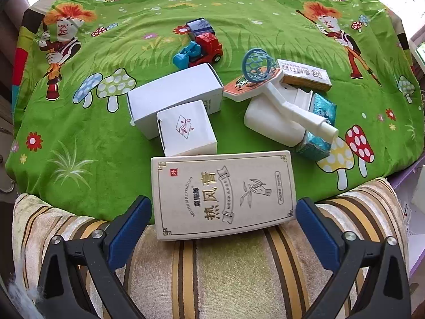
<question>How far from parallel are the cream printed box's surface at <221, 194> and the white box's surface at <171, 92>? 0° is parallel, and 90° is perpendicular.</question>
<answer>5°.</answer>
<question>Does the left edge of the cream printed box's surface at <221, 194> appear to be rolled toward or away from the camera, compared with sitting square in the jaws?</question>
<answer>Toward.</answer>
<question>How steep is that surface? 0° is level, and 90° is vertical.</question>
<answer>5°.</answer>
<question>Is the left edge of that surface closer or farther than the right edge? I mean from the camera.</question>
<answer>Closer.</answer>
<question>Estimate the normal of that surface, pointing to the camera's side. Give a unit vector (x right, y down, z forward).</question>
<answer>[0.10, -0.21, -0.97]</answer>
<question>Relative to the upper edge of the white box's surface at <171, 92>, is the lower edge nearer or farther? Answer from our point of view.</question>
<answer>Nearer.</answer>
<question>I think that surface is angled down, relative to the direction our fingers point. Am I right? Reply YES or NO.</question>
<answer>NO</answer>
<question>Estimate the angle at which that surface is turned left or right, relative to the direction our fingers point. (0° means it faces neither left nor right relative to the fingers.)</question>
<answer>5° right.</answer>
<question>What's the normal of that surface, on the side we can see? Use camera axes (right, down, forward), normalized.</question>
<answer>[0.02, -0.26, -0.97]</answer>
